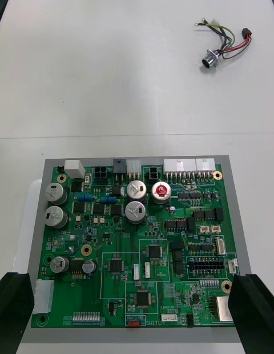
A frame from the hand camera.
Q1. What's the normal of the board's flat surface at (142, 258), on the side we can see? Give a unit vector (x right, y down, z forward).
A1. (-0.03, -0.37, -0.93)

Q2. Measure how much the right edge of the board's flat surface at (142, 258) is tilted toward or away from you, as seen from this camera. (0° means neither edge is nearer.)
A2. 0°

